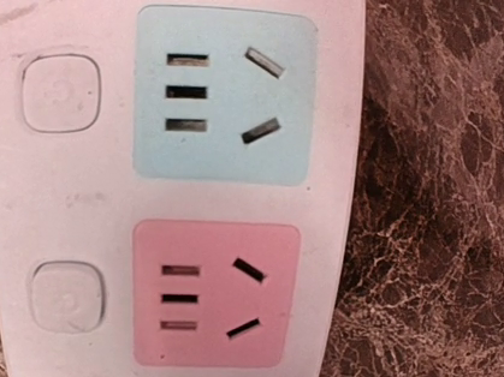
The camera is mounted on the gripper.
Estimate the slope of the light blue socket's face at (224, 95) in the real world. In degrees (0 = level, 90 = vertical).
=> 0°
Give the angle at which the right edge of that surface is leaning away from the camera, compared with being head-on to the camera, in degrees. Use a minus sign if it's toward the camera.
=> 7
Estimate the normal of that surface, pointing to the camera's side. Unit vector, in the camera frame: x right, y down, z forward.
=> [0.19, 0.15, -0.97]
